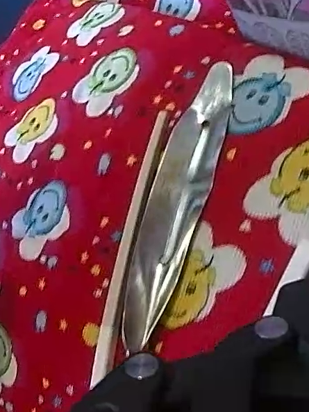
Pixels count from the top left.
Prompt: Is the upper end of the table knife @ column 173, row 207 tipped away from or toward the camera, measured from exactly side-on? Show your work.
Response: Ends: upper column 229, row 63; lower column 131, row 353
Axis, lower to upper (right, down, forward): x=0.35, y=-0.92, z=0.16
Result: away from the camera

